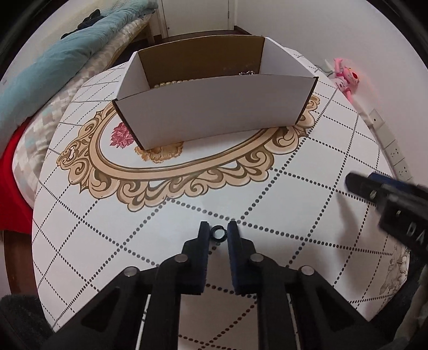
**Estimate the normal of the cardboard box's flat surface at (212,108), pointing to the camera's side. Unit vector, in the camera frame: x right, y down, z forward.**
x=0.21, y=0.88, z=-0.42

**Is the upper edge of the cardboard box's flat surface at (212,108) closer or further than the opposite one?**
Closer

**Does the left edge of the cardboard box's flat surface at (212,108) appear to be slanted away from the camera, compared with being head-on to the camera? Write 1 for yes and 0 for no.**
0

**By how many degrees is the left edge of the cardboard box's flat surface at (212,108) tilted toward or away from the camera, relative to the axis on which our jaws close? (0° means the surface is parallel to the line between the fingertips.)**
Toward the camera by 12 degrees

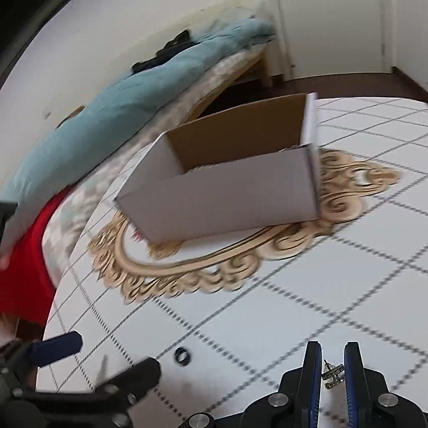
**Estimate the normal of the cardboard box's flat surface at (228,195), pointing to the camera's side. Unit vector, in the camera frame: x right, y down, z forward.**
x=-0.22, y=0.71, z=-0.67

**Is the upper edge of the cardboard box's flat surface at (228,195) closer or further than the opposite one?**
Closer

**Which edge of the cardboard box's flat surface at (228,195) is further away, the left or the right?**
The left edge

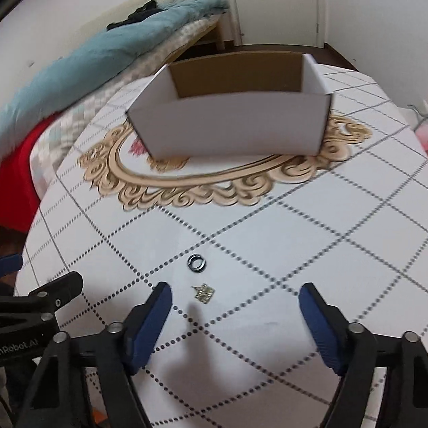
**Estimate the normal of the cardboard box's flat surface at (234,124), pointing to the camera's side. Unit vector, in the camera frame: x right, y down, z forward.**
x=-0.12, y=0.88, z=-0.47

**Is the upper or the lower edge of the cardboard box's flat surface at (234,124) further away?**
The lower edge

